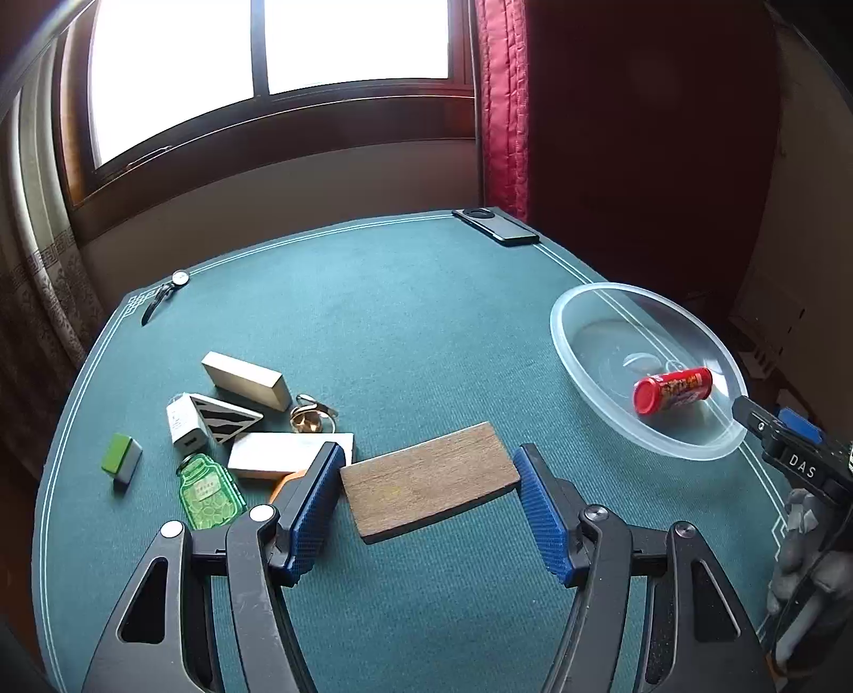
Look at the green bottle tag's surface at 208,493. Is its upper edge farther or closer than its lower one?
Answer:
farther
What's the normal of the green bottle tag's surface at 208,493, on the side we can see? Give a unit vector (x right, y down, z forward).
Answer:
[0.00, -0.75, -0.66]
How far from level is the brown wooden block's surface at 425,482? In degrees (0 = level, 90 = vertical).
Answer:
3°
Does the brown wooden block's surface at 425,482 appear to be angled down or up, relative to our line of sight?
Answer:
up
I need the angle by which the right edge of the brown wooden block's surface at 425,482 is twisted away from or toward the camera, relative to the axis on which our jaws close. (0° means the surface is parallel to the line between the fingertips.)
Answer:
3° toward the camera
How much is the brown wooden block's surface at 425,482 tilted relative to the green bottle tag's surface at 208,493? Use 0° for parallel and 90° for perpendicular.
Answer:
3°
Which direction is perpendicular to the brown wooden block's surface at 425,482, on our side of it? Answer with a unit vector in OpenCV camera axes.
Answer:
[-0.03, -0.78, -0.63]
